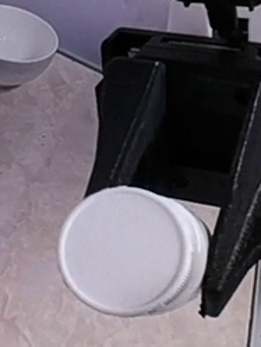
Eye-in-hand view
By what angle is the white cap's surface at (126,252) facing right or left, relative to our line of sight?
left by 13 degrees

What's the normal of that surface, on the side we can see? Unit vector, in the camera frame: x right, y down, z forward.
x=-0.22, y=-0.22, z=-0.95

